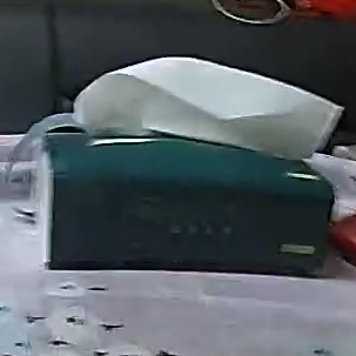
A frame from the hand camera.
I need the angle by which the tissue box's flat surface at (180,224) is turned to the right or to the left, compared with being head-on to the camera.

12 degrees to the right.

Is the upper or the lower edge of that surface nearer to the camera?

The upper edge.

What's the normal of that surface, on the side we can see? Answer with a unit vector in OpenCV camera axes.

[0.20, 0.22, -0.95]

